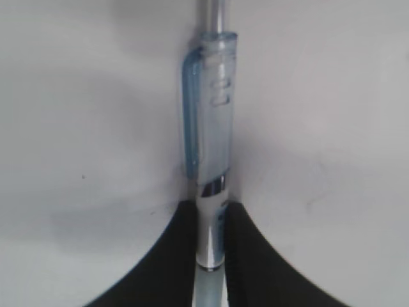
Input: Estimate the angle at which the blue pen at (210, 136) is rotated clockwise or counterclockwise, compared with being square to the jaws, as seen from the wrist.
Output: Counterclockwise by 1°.
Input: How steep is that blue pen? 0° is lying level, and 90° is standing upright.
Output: 2°.
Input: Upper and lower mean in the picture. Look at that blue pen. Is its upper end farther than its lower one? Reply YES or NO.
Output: NO
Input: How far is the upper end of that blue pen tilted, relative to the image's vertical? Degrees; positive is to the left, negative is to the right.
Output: 1
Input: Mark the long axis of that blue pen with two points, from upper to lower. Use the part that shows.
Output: (208, 0) and (211, 270)
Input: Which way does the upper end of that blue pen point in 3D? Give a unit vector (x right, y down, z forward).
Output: (-0.02, -0.90, -0.44)
